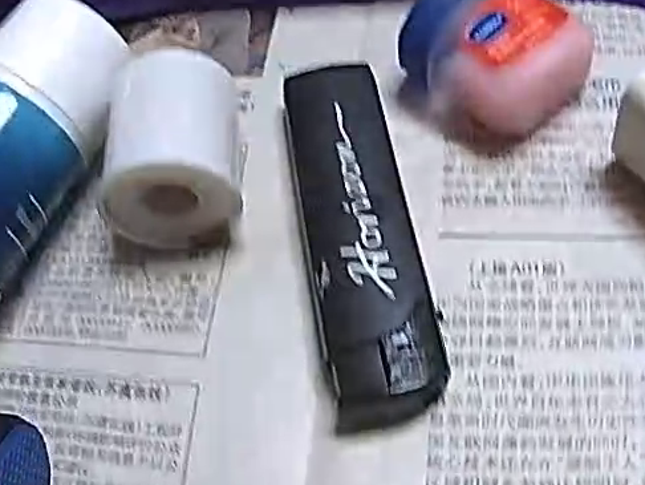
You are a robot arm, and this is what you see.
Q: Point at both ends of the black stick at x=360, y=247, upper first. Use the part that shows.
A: x=321, y=66 and x=400, y=428
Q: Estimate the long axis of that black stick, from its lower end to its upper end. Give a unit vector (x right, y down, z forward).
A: [-0.16, -0.84, 0.52]
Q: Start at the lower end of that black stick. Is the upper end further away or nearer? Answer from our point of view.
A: Further away
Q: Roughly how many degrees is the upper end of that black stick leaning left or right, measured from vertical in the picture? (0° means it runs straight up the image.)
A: Left by 12°
